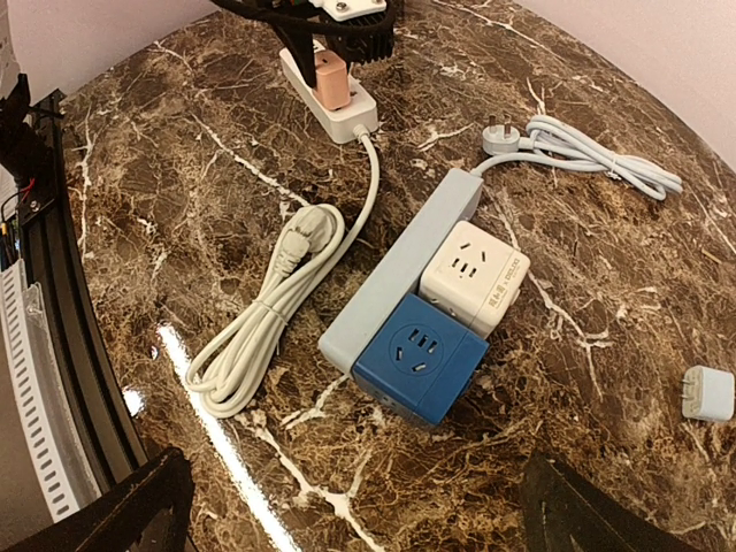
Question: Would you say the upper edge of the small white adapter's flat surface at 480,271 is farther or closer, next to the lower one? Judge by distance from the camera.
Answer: Farther.

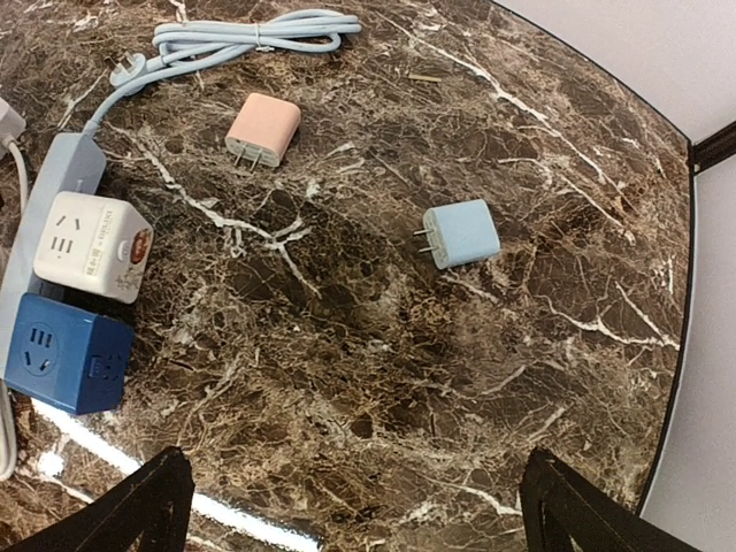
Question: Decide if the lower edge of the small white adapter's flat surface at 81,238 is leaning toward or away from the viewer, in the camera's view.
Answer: Toward.

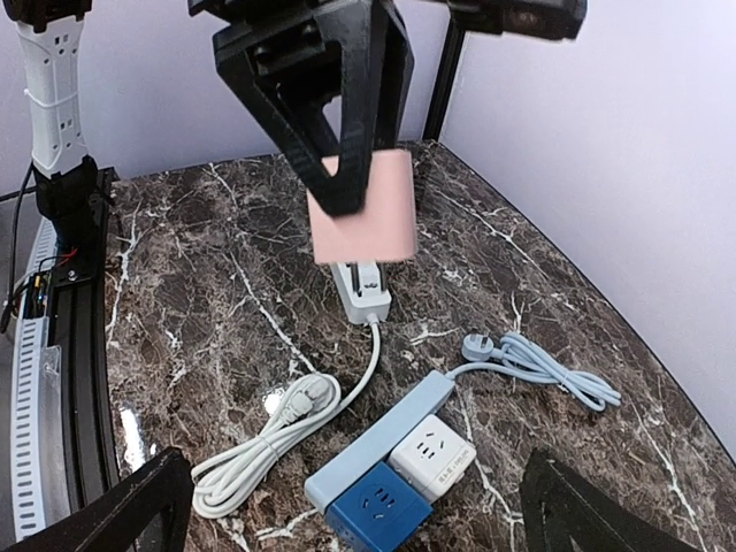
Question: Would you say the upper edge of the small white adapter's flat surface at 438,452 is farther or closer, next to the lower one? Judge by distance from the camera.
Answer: Farther.

